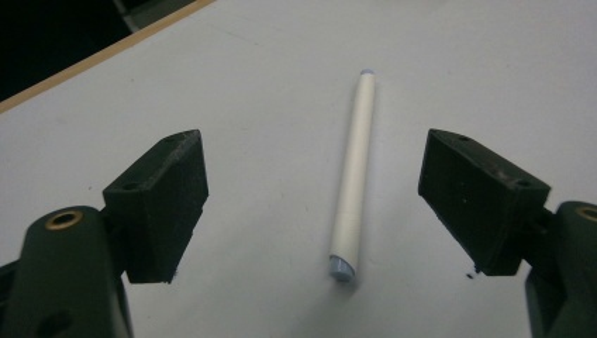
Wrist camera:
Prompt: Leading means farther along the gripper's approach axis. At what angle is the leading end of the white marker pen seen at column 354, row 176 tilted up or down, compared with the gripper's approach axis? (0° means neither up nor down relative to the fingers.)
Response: 35° up

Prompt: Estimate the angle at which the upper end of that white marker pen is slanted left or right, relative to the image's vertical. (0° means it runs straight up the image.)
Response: 7° right

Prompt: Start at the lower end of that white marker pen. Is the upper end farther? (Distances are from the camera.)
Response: yep

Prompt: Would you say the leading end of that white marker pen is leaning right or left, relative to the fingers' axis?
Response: right

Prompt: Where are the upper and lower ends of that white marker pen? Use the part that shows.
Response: column 367, row 70 and column 340, row 282

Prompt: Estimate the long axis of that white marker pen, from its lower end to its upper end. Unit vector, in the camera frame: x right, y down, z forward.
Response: (0.21, -0.77, 0.60)

